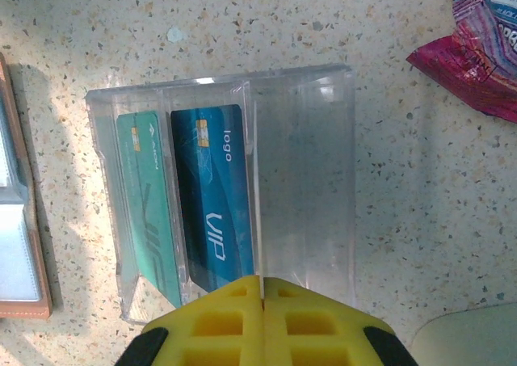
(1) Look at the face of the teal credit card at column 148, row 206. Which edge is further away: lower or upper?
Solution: the lower edge
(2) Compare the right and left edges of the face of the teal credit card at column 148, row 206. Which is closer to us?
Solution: the right edge
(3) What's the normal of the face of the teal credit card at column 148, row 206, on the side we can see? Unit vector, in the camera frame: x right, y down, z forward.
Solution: [-0.75, 0.19, -0.64]
